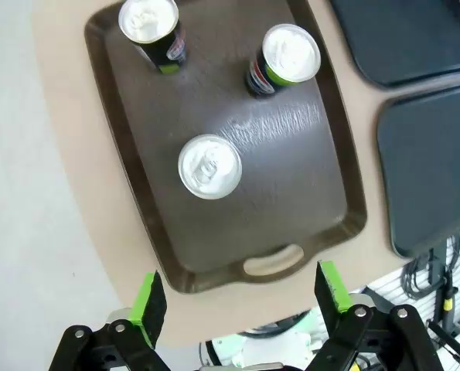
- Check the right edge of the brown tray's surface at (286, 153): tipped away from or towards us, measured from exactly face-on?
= Away.
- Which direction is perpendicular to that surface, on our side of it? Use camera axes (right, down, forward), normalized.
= (0.09, 0.18, -0.98)
